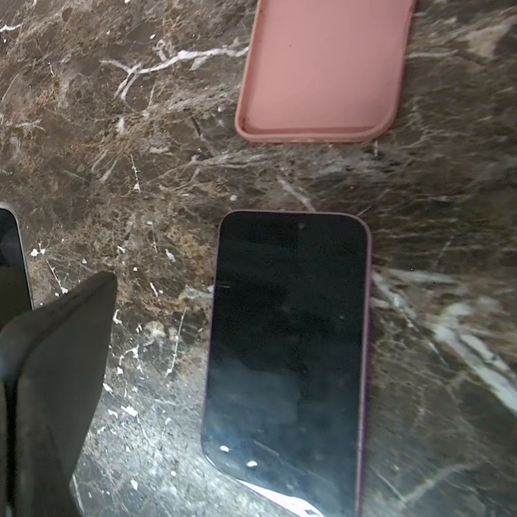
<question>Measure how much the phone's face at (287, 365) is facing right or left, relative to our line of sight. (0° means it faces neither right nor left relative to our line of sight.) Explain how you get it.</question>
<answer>Normal (right, down, forward): [-0.27, -0.07, -0.96]
Result: 14 degrees left</answer>
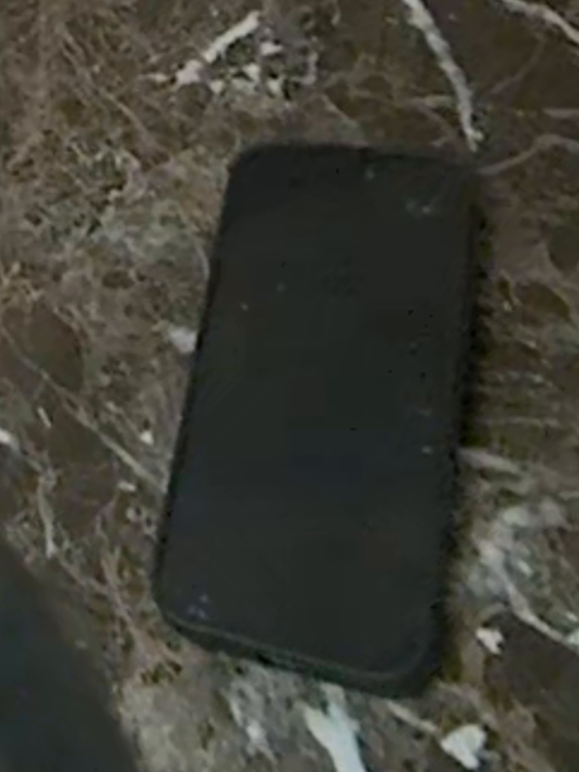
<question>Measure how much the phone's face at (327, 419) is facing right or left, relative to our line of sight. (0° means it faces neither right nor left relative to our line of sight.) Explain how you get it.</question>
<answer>Normal (right, down, forward): [-0.30, -0.50, -0.81]
Result: 19 degrees left</answer>
